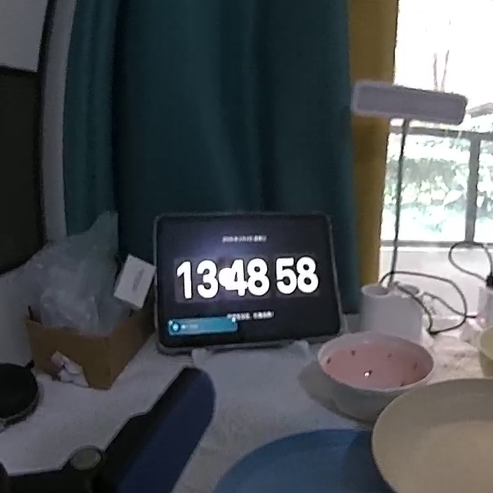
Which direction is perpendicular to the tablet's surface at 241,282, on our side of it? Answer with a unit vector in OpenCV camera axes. [0.10, -0.28, -0.95]
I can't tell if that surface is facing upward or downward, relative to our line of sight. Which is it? Up
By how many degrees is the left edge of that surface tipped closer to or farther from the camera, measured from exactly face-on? Closer by 5 degrees
